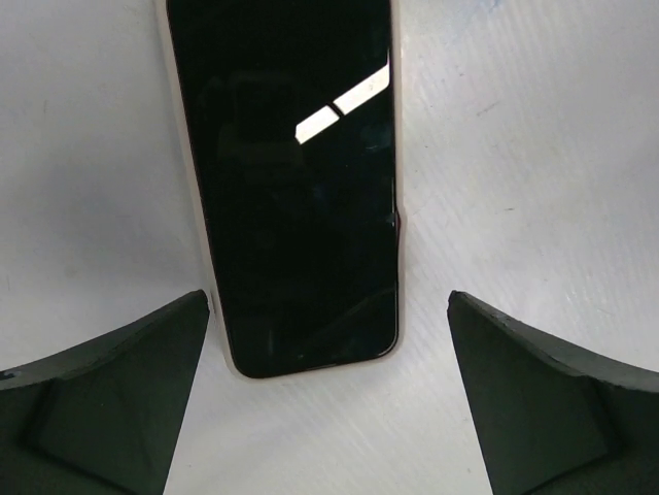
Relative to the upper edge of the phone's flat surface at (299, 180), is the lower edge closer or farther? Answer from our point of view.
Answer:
farther
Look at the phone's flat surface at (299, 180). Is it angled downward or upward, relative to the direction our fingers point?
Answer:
up
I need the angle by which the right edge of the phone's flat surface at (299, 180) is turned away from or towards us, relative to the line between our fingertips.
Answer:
away by 9 degrees
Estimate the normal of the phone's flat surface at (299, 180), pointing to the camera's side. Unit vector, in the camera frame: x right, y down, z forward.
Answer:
x=0.15, y=0.31, z=-0.94
